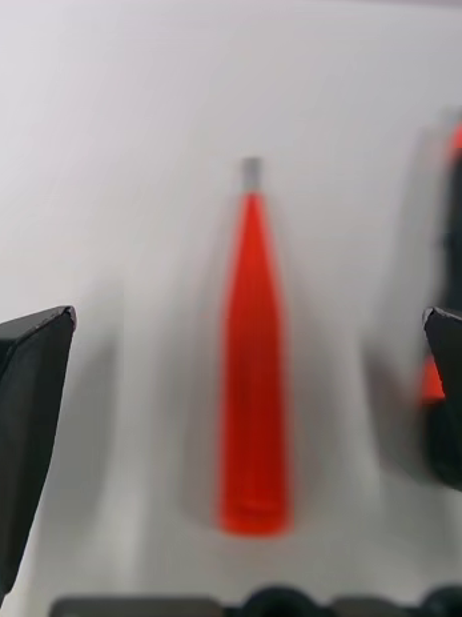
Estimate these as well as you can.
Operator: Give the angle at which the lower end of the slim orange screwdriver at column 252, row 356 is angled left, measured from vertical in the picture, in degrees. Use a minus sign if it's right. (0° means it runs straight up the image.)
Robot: -1
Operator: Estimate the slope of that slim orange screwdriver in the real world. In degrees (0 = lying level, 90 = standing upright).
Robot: 1°
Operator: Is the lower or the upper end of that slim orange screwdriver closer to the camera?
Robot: lower
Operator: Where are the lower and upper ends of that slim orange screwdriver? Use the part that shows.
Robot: column 254, row 534 and column 251, row 189
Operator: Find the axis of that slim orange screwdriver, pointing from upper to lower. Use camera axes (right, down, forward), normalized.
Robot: [-0.01, 0.88, -0.48]
